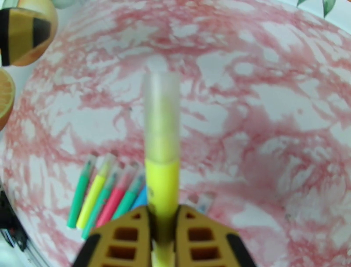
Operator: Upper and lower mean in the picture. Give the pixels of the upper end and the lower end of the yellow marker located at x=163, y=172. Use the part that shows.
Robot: x=162, y=73 and x=164, y=266
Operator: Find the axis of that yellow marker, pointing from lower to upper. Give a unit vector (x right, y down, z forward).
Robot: (0.01, -0.97, -0.25)
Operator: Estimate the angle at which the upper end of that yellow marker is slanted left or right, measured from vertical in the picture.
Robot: Left by 1 degree.
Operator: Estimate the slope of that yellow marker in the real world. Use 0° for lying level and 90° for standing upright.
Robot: 31 degrees.
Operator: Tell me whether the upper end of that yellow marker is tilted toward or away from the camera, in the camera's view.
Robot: Toward.
